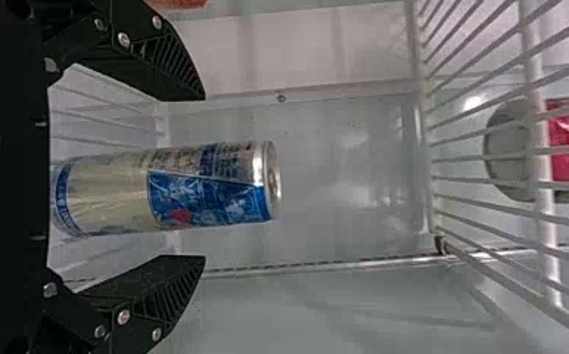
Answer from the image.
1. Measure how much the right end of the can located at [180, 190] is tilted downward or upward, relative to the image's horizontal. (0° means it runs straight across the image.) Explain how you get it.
Ends: right [280, 183]; left [50, 200]
Result: up by 4°
